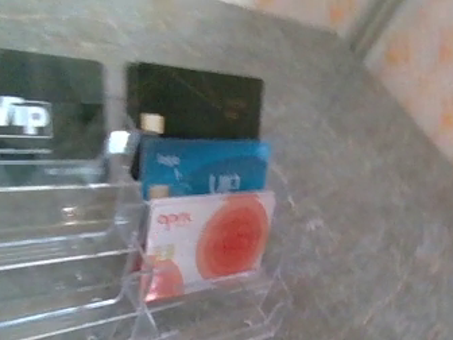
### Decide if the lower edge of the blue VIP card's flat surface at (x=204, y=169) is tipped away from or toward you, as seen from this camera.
Away.

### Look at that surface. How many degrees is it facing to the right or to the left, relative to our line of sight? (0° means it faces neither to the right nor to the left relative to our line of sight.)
Right by 38 degrees.

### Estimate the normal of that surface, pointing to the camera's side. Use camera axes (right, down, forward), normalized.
x=0.63, y=0.19, z=-0.75

